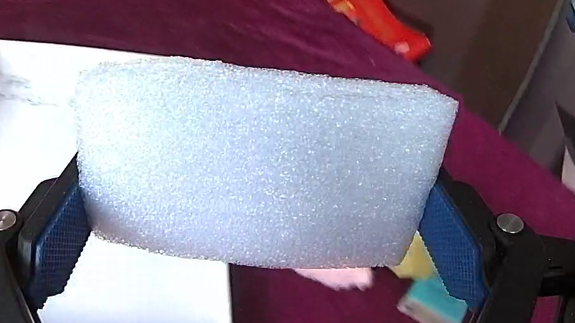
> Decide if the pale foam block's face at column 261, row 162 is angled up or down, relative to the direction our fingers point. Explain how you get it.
Normal (right, down, forward): [0.07, 0.40, -0.91]
Fingers: [-0.09, -0.54, 0.84]
Result: up
